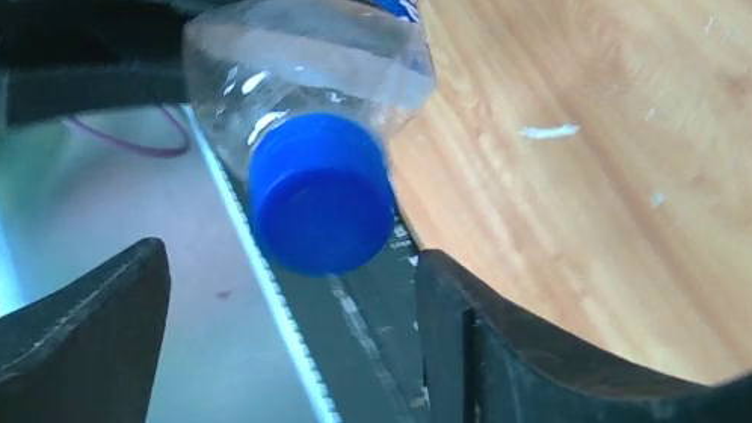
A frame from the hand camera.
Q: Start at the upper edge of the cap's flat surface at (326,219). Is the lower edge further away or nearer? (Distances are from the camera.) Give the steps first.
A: Normal (right, down, forward): x=0.14, y=0.57, z=-0.81
Result: further away
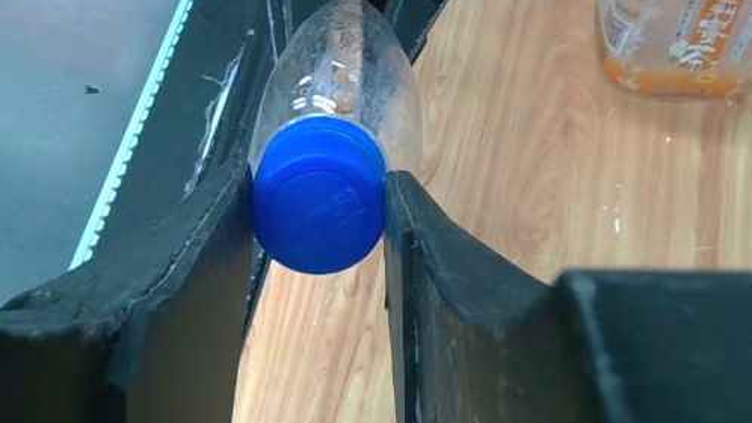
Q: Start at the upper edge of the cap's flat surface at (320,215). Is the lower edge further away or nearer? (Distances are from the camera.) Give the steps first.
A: Normal (right, down, forward): x=0.10, y=0.45, z=-0.89
Result: further away
